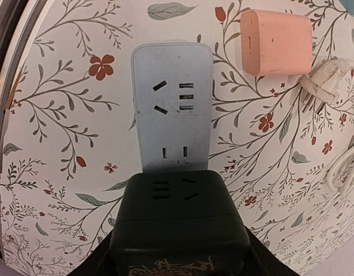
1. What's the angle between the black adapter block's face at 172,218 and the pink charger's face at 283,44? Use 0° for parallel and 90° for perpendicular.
85 deg.
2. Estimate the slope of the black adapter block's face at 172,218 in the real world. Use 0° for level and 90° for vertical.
85 deg.
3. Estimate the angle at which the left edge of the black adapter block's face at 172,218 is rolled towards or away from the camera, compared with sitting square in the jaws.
1 deg away from the camera.
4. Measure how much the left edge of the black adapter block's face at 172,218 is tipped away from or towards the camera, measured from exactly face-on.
4 deg away from the camera.
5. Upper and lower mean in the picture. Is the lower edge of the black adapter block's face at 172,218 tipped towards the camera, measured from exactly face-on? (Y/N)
Y
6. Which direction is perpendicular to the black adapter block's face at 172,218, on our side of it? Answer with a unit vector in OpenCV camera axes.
[-0.04, -0.92, -0.38]
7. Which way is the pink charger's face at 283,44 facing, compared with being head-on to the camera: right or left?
Right.
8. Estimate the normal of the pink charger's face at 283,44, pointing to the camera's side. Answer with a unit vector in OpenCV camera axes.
[0.09, 0.46, -0.88]
